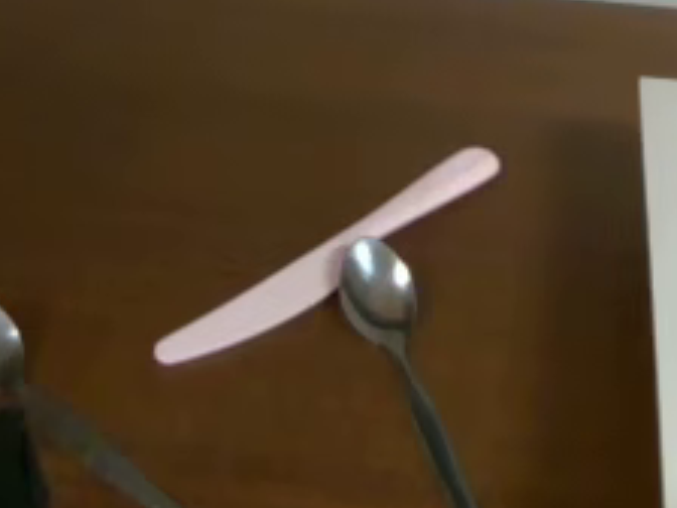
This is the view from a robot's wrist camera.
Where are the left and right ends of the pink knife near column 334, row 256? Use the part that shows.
column 164, row 372 and column 491, row 149
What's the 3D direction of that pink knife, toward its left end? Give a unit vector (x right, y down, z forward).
[-0.70, 0.48, -0.53]
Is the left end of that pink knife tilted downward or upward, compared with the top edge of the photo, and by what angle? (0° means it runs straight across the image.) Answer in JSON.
{"direction": "down", "degrees": 34}
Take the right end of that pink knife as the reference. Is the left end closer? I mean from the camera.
Yep.
